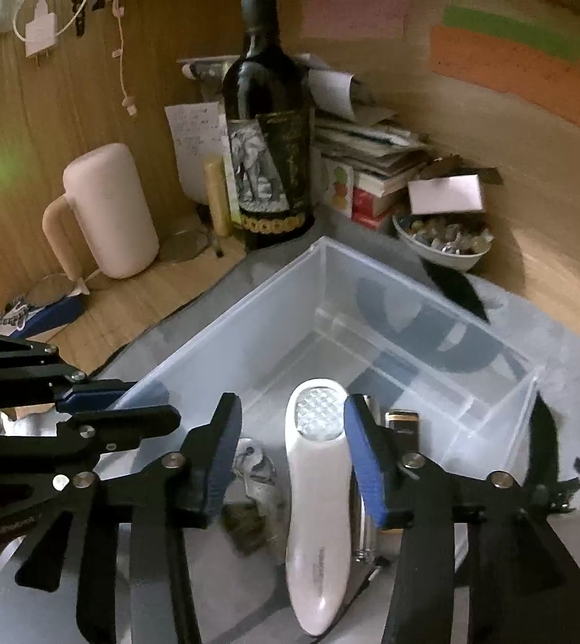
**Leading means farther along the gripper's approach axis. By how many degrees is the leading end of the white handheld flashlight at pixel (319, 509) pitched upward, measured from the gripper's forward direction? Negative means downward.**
46

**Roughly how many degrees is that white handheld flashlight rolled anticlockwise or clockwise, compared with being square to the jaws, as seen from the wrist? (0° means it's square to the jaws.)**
anticlockwise by 3°

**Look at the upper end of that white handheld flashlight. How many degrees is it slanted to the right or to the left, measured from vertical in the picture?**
left by 3°

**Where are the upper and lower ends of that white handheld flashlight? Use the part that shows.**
(311, 378) and (325, 636)

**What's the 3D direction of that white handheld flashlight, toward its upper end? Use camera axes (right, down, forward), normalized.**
[-0.04, -0.86, 0.51]

